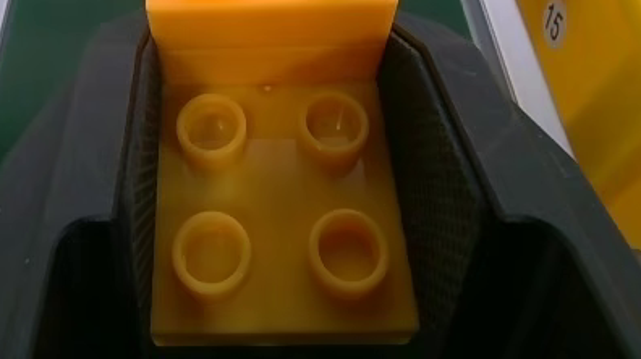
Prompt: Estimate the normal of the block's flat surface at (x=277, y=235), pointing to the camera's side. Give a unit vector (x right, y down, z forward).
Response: [0.07, -0.34, -0.94]

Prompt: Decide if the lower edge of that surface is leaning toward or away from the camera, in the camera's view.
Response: Toward the camera

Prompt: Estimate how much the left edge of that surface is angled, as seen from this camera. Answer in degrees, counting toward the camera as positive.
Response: 1

